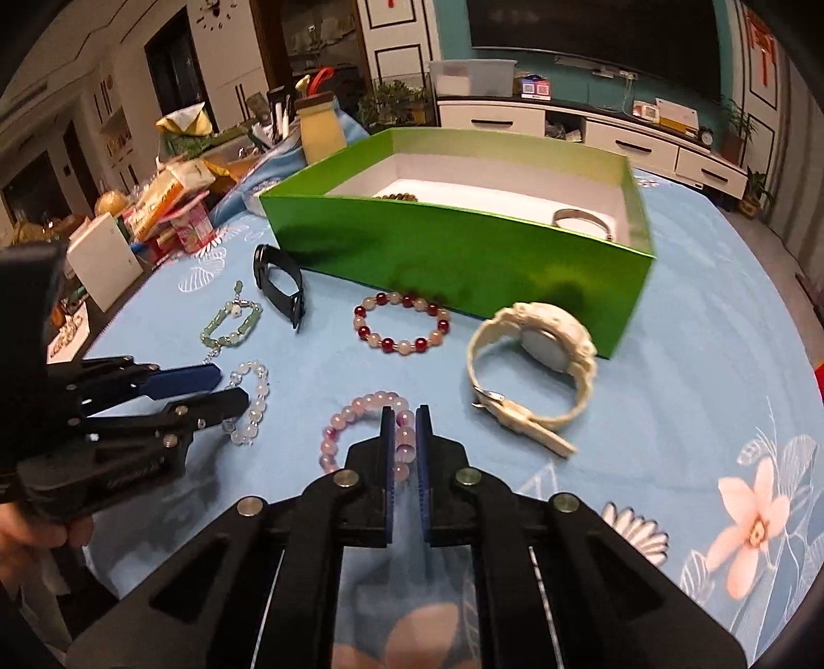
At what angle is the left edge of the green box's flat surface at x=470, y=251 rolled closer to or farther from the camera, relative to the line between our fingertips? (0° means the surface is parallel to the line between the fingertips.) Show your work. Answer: Normal (right, down, forward): x=-0.49, y=0.69, z=-0.54
Line between the fingertips: x=1.00, y=0.00, z=0.02
Result: 30 degrees farther
